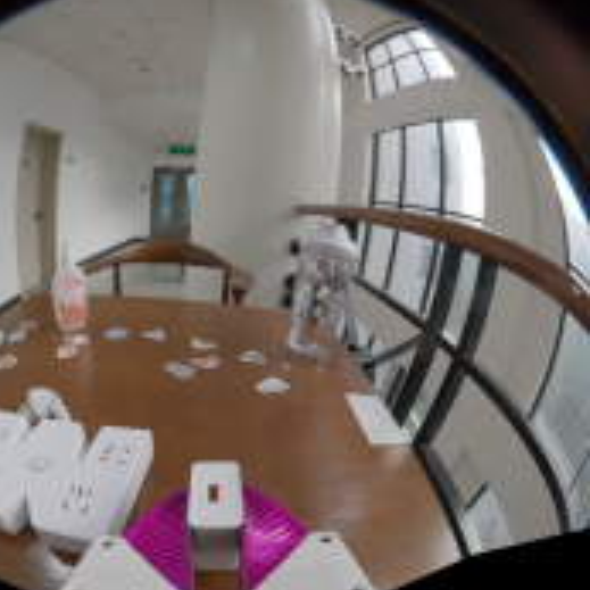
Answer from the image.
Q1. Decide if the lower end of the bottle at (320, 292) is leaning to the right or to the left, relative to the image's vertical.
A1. left

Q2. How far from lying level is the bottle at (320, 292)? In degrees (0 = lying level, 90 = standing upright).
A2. 89 deg

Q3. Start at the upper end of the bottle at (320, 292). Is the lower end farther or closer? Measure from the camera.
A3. farther

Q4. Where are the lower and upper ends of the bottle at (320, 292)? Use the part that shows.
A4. (304, 362) and (333, 222)

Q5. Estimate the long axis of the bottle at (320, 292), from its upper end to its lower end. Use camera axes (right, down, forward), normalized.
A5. (-0.20, 0.95, 0.22)

